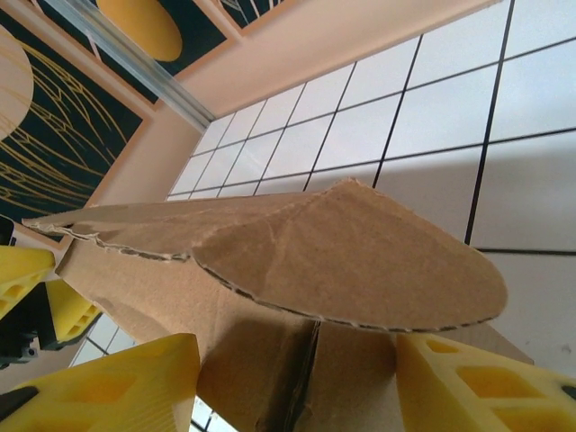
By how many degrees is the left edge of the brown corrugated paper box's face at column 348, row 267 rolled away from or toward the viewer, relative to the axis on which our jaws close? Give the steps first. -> Normal (right, down, forward): [0.02, -0.70, -0.71]
Line between the fingertips: [1.00, -0.02, -0.01]
Result: Toward by 3°.
